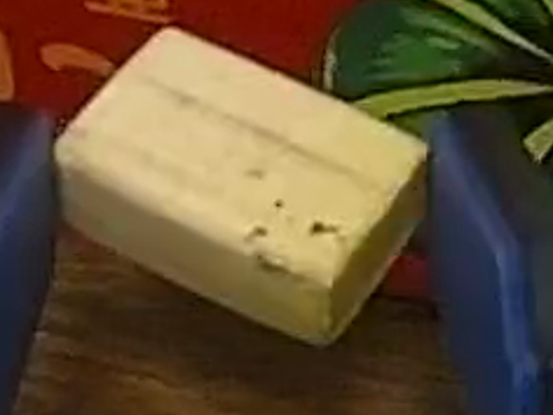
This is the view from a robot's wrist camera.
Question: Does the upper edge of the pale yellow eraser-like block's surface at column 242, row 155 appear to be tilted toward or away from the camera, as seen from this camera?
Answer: Away from the camera.

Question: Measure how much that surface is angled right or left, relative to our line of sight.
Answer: 3 degrees right.

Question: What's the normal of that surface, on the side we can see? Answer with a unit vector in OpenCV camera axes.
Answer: [0.05, -0.60, -0.80]

